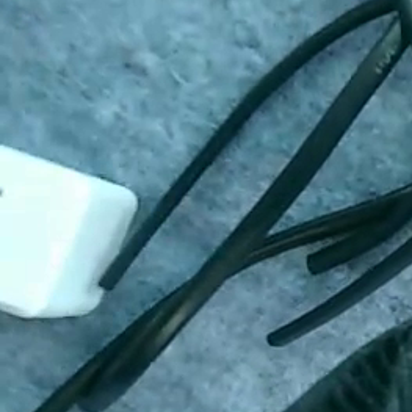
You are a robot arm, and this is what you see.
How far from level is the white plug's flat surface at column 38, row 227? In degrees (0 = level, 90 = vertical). 3°
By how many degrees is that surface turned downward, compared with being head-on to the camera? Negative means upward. 6
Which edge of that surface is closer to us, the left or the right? right
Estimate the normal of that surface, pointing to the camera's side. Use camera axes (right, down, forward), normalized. [-0.30, 0.06, -0.95]
